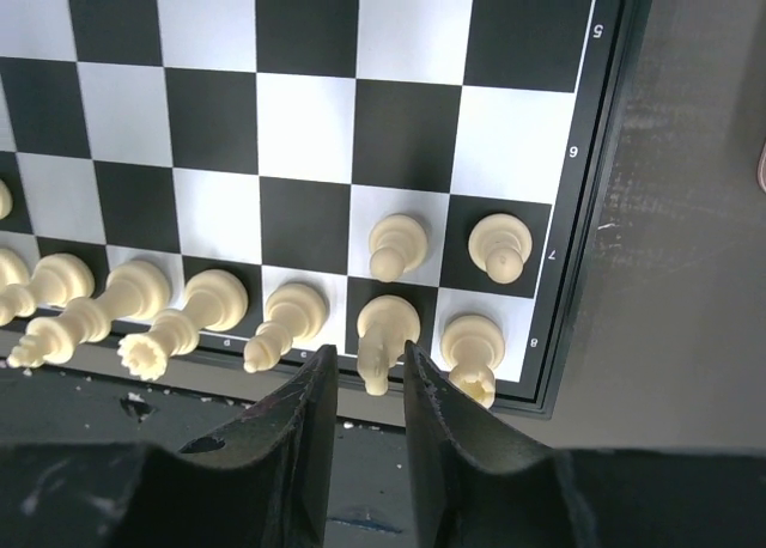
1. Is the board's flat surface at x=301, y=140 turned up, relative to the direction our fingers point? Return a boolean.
true
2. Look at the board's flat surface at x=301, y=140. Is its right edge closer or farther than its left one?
closer
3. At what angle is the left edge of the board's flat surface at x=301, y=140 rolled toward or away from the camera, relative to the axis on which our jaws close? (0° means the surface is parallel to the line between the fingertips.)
11 deg away from the camera
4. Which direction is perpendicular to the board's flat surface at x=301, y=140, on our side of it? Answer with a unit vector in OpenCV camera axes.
x=-0.18, y=0.32, z=-0.93
